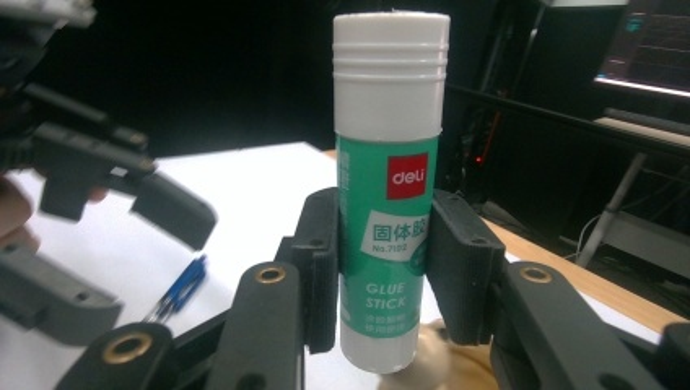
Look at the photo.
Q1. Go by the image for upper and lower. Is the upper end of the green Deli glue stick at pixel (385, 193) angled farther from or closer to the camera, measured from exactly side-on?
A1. closer

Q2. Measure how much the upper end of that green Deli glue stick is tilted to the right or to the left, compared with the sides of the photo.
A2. right by 1 degree

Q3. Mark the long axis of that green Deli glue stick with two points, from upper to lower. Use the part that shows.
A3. (388, 12) and (381, 373)

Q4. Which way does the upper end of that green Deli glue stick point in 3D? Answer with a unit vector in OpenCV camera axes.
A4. [-0.02, -0.96, -0.29]

